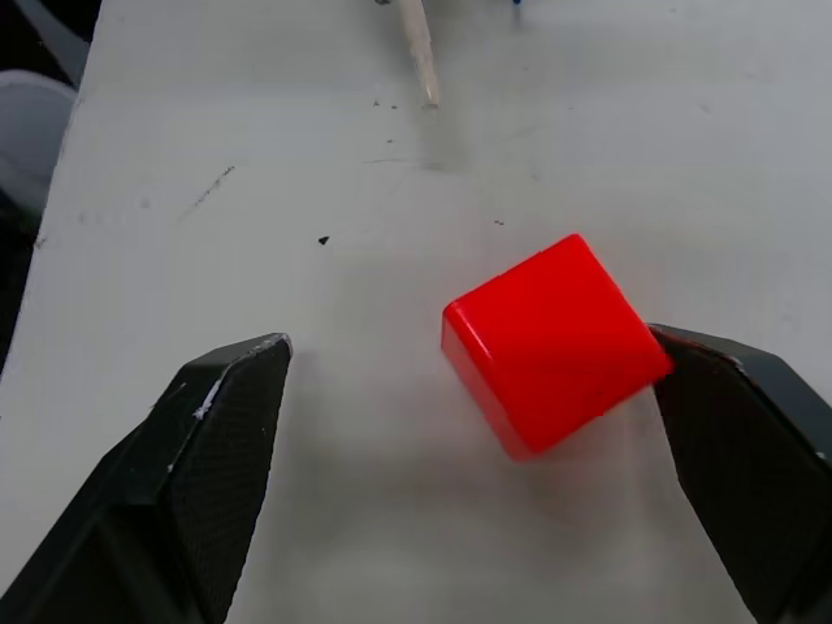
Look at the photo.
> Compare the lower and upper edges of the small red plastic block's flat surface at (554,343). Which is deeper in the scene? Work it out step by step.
Normal (right, down, forward): x=-0.02, y=-0.34, z=-0.94
Result: the upper edge
